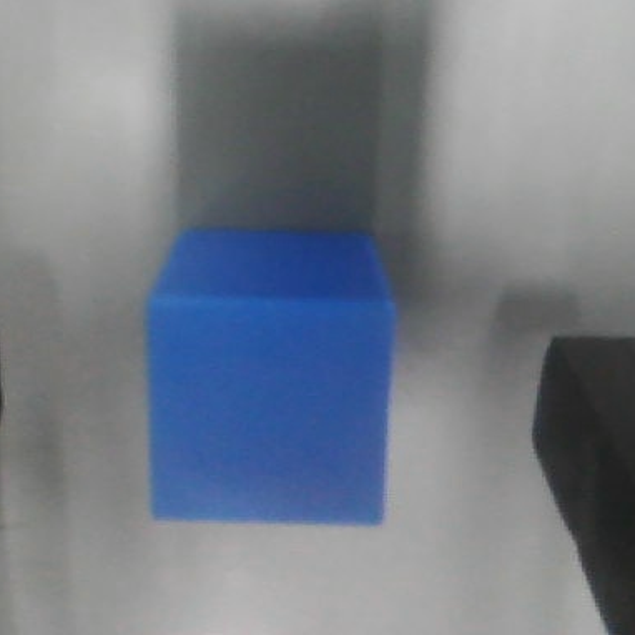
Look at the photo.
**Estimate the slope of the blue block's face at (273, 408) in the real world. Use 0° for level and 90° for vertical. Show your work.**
Normal (right, down, forward): x=0.05, y=0.34, z=-0.94
Up: x=0.03, y=0.39, z=-0.92
Result: 3°.

